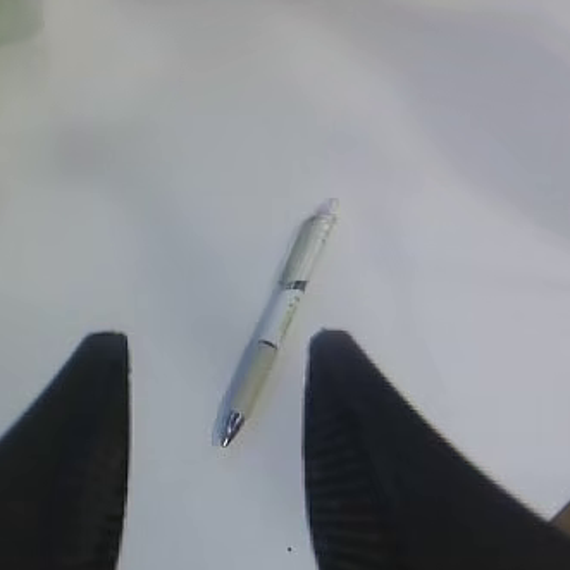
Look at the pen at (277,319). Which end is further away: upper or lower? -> the upper end
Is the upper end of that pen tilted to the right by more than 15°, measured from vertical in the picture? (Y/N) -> Y
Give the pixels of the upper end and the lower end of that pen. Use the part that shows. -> (329,197) and (223,446)
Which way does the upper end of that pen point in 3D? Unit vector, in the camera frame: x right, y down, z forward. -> (0.37, -0.85, 0.38)
